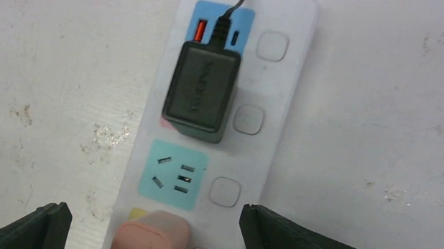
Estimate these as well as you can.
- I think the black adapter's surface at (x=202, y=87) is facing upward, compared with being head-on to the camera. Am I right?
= Yes.
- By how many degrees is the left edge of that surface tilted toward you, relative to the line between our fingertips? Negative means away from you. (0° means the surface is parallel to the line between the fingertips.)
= -14
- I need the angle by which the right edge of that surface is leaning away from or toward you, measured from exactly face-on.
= Toward by 6°.
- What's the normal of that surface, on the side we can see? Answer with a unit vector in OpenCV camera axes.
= [-0.04, -0.13, -0.99]
